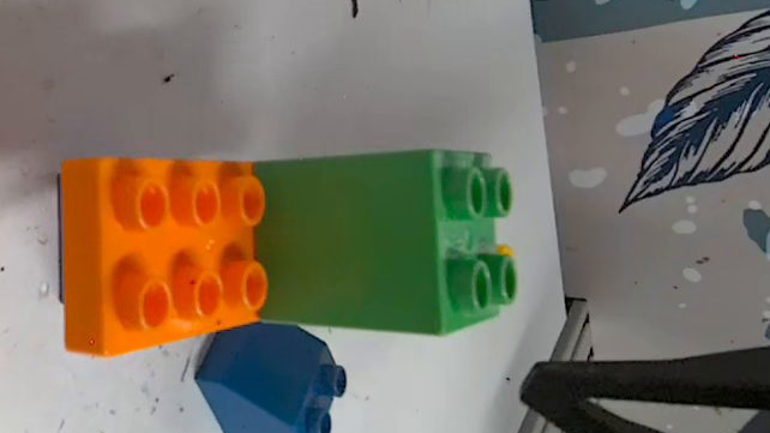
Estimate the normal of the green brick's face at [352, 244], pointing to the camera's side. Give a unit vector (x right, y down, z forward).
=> [-0.27, 0.12, -0.95]
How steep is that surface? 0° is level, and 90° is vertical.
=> 85°
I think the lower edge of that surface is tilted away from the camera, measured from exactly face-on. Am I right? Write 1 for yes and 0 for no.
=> 1
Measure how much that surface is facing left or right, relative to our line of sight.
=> left by 18°
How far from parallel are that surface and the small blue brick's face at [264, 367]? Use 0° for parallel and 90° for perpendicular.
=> 29°
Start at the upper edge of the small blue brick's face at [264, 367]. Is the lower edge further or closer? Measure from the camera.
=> closer
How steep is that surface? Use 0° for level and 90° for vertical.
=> 77°
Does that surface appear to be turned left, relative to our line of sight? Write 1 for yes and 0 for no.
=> 1
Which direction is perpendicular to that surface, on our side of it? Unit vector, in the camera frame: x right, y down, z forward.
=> [-0.12, -0.36, -0.92]
